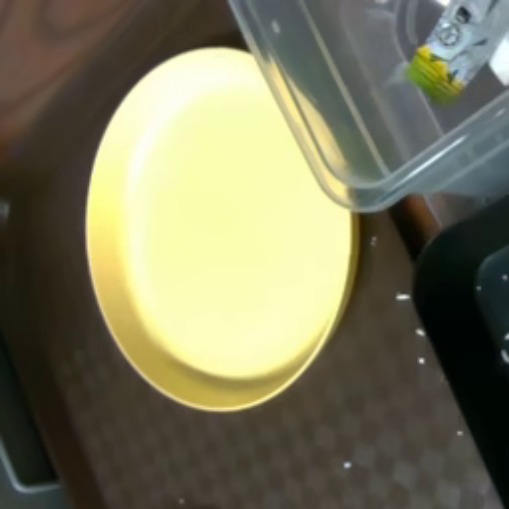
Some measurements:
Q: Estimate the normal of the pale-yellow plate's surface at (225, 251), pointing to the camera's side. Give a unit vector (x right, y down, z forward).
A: x=-0.66, y=-0.02, z=-0.75
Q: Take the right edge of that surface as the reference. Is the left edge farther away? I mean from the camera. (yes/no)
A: yes
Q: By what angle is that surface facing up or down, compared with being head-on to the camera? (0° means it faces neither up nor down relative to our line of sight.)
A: 1 degree up
